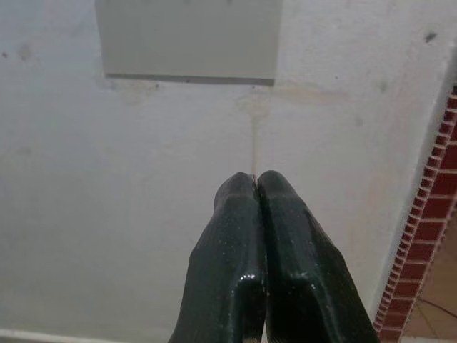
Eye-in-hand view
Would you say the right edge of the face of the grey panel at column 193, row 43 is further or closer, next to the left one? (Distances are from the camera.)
closer
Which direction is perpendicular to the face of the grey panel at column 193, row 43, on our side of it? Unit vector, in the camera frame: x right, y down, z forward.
(-0.12, 0.42, -0.90)
